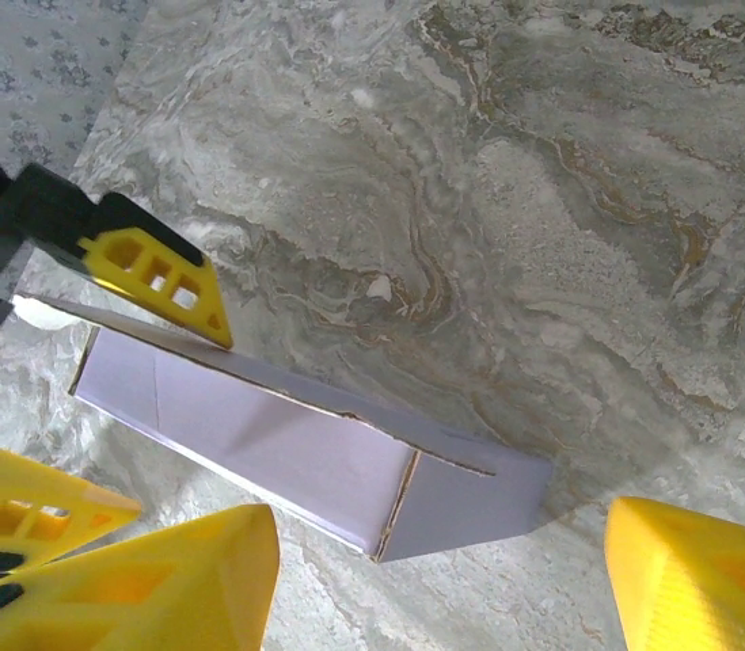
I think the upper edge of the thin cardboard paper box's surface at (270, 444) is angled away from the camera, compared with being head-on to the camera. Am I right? yes
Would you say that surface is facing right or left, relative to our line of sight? left
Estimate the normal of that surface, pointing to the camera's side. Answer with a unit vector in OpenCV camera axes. (-0.54, -0.28, -0.79)
